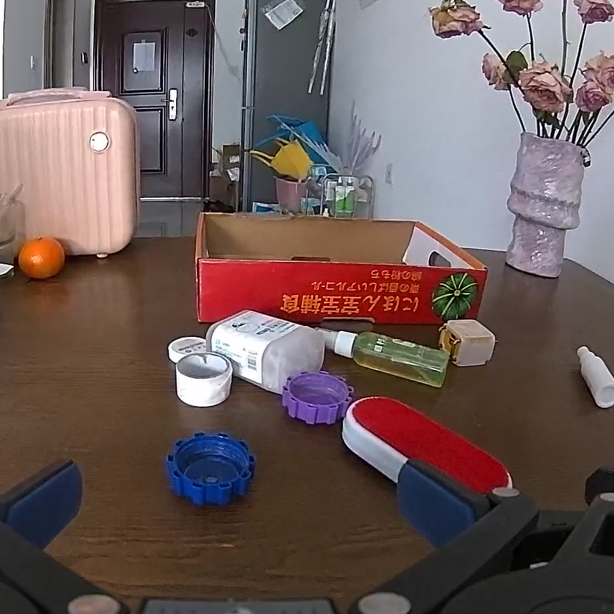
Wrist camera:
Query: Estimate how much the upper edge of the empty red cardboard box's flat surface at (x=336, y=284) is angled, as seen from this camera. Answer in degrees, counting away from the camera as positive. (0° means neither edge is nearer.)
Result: -25
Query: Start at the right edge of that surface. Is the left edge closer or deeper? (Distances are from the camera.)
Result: Closer.
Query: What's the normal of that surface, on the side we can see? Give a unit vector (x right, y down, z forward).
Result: x=0.18, y=0.45, z=-0.88
